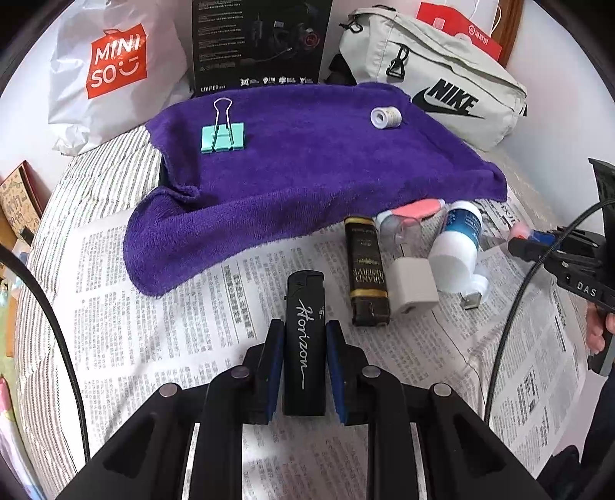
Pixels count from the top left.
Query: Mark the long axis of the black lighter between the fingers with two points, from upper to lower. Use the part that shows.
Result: 305,270 and 304,415
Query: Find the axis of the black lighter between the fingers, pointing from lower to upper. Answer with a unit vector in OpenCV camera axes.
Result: [0.00, -0.82, 0.57]
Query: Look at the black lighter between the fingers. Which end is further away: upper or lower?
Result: Upper
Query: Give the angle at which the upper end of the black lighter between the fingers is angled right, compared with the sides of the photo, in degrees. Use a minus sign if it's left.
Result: 1
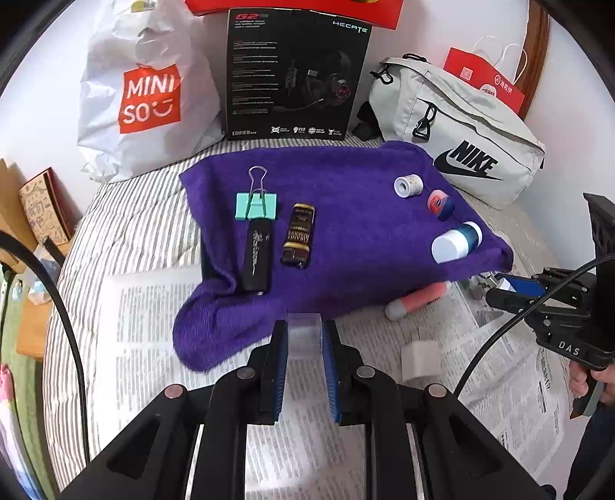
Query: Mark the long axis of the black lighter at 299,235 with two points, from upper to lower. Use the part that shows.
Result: 305,203 and 293,267
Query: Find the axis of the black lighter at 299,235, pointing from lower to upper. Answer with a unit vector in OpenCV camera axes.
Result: [0.12, -0.76, 0.63]
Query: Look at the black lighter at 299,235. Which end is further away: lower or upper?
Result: Upper
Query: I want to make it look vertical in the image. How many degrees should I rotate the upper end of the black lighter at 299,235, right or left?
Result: Turn it 11 deg left
